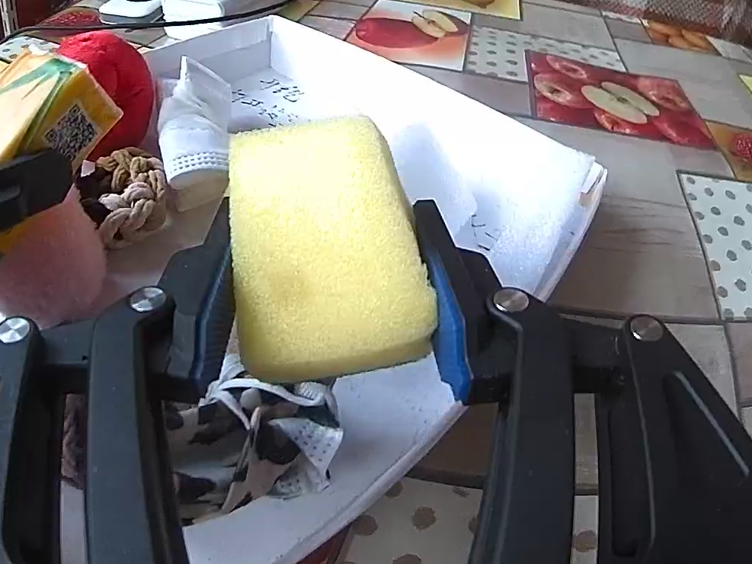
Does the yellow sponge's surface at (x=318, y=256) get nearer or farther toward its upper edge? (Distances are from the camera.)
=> Farther.
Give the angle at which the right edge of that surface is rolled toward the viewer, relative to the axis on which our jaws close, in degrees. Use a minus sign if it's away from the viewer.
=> 6
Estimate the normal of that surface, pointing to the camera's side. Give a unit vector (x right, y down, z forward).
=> [-0.02, -0.27, -0.96]
